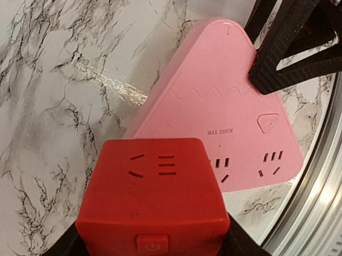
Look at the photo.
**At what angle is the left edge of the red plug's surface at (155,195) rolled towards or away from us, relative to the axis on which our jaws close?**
1 degree towards

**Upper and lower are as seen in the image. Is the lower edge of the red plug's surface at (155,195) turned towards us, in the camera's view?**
yep

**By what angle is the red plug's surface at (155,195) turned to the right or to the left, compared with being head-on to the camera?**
0 degrees

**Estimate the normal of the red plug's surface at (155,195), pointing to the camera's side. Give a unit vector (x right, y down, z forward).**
x=0.03, y=-0.86, z=-0.51

